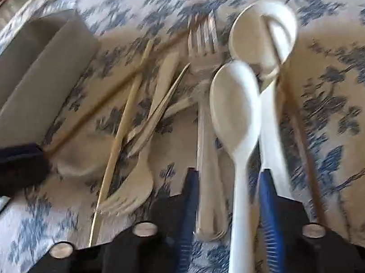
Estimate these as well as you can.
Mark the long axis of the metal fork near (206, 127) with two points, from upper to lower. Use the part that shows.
(204, 14) and (212, 240)
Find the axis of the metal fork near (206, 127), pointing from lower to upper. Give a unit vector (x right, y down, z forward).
x=0.02, y=-0.84, z=0.54
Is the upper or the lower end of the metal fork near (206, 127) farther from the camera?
upper
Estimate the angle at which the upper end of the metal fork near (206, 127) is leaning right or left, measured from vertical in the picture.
2° left
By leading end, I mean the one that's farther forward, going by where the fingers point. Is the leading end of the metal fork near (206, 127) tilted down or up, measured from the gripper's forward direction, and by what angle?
37° up
